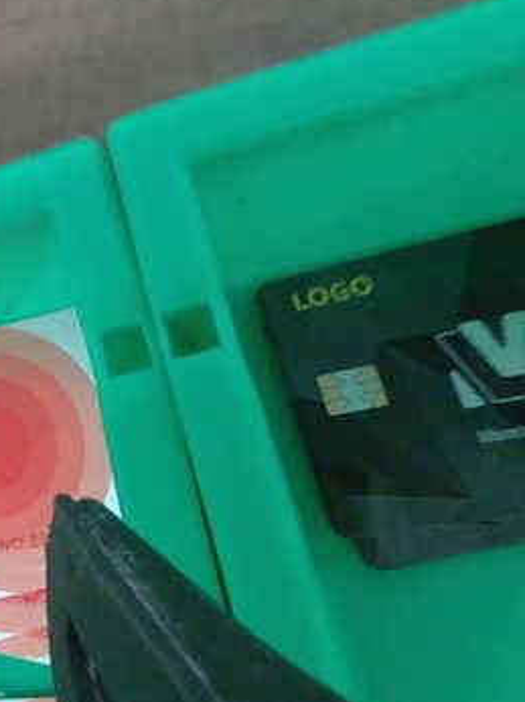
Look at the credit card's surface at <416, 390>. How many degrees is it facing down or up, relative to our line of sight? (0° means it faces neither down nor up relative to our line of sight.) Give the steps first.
Normal (right, down, forward): x=-0.02, y=-0.15, z=-0.99
Result: 7 deg up
